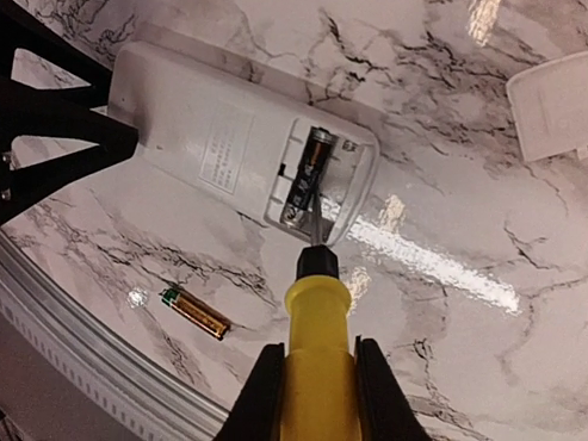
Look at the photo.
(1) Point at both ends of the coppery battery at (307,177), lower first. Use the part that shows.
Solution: (289,225) and (324,129)
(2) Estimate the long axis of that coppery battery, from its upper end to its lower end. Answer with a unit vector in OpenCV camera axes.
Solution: x=-0.31, y=0.84, z=0.45
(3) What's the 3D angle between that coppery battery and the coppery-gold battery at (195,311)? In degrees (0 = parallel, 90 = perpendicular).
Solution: 86 degrees.
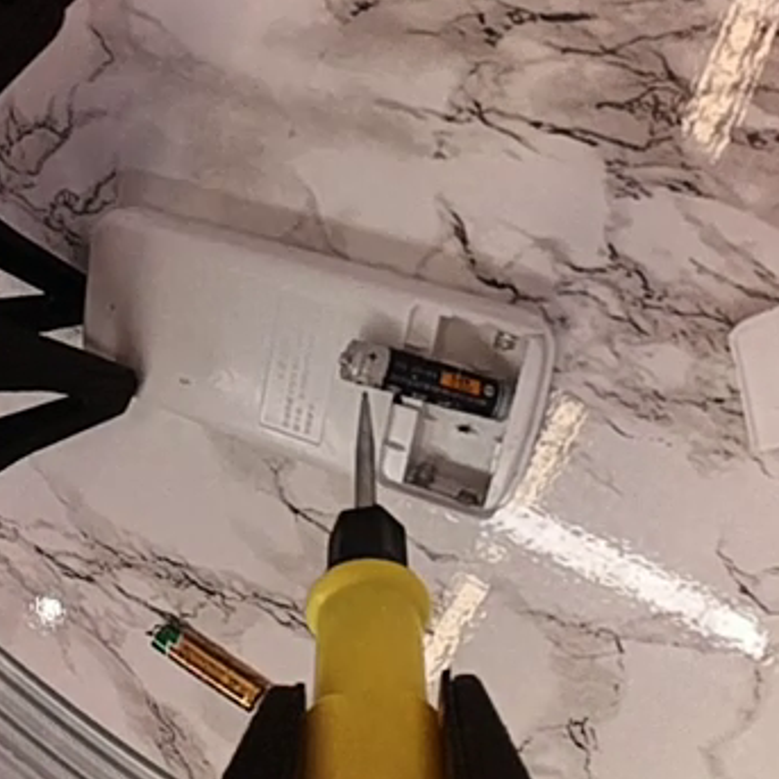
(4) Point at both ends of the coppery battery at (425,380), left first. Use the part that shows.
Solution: (341,356) and (510,403)
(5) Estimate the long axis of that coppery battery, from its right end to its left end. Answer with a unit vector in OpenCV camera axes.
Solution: x=-0.94, y=-0.26, z=-0.21
